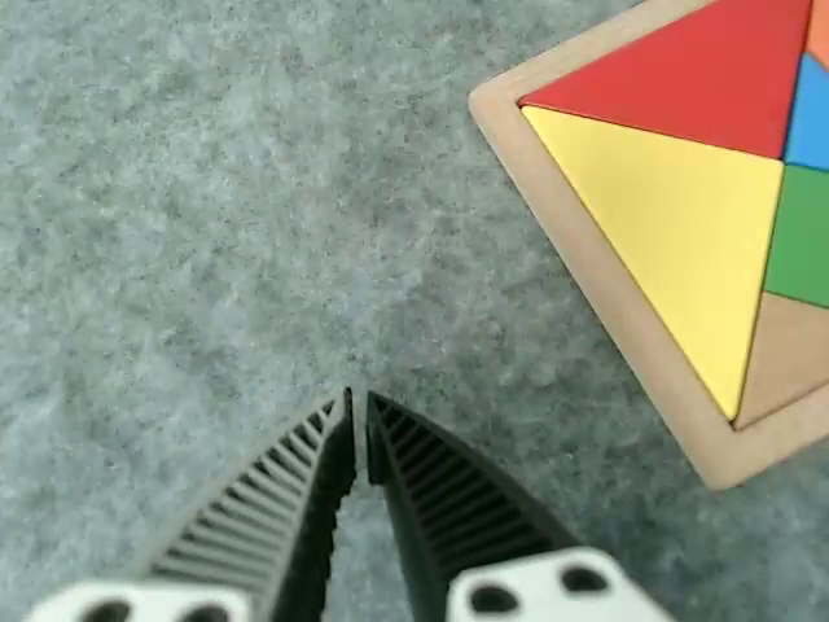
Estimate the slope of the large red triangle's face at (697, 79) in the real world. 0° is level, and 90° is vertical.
0 degrees

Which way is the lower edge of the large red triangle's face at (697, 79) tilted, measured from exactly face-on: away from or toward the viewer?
toward

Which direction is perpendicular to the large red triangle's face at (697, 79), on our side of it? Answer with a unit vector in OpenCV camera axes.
x=-0.08, y=-0.23, z=-0.97

